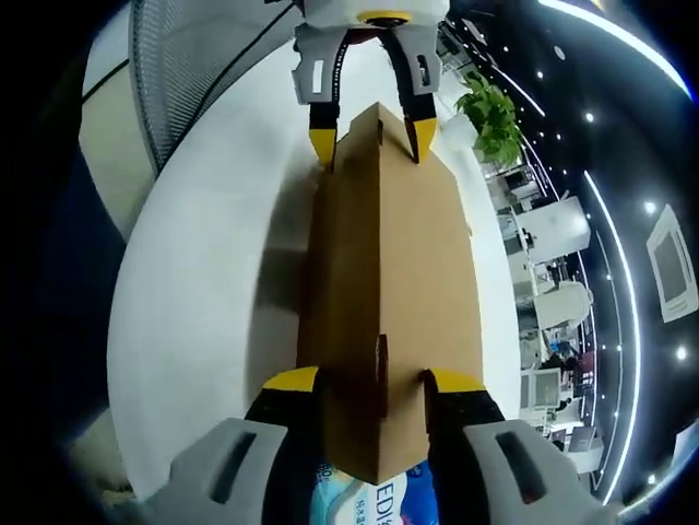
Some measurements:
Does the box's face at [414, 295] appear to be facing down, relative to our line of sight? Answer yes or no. no
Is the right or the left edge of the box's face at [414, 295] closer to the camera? the left edge
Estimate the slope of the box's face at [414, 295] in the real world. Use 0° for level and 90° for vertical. 4°
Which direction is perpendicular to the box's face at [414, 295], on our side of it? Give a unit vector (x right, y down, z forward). x=0.60, y=-0.30, z=-0.75
